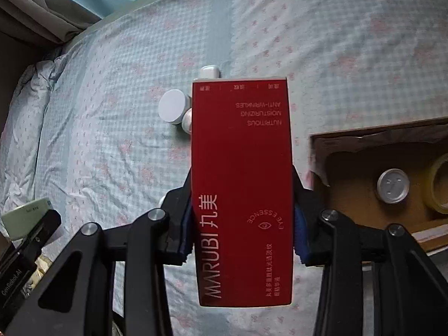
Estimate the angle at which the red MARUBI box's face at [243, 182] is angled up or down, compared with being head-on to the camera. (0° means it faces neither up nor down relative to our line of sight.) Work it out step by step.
Normal (right, down, forward): (-0.08, 0.04, -1.00)
Result: down by 6°

